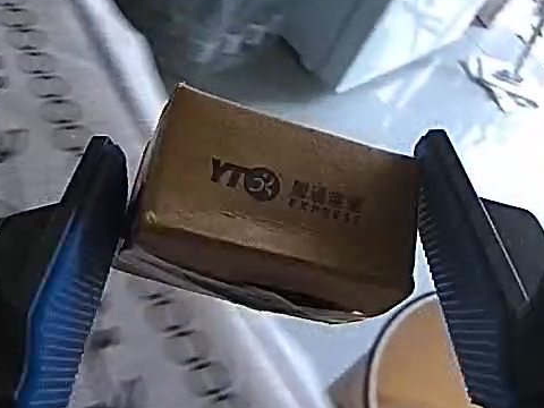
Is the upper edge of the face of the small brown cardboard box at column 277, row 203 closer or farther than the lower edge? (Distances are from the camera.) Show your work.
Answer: Normal (right, down, forward): x=0.27, y=-0.29, z=-0.92
Result: farther
